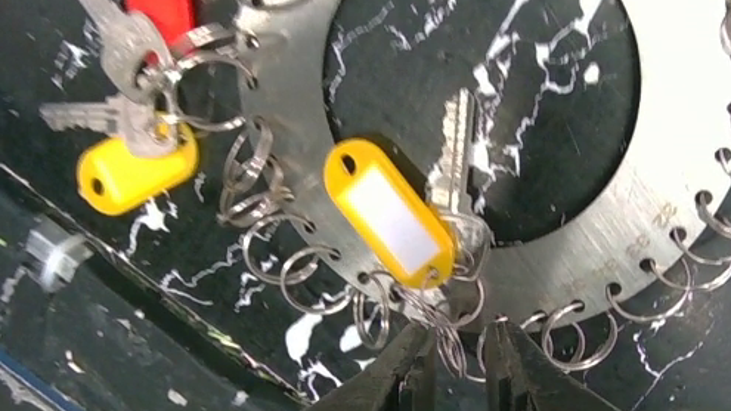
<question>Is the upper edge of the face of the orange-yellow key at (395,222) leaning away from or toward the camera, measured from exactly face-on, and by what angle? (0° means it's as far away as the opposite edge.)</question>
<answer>toward by 13 degrees</answer>
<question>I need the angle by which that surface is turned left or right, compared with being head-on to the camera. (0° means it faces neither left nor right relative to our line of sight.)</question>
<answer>left by 20 degrees</answer>
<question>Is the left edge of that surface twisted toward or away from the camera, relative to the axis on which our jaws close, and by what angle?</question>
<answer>away by 14 degrees</answer>
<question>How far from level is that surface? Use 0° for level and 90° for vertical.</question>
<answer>6 degrees</answer>
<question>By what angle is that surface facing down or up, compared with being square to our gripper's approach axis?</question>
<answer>up by 35 degrees</answer>
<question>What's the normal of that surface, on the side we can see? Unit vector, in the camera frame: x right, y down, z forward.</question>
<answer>(-0.38, 0.18, -0.91)</answer>
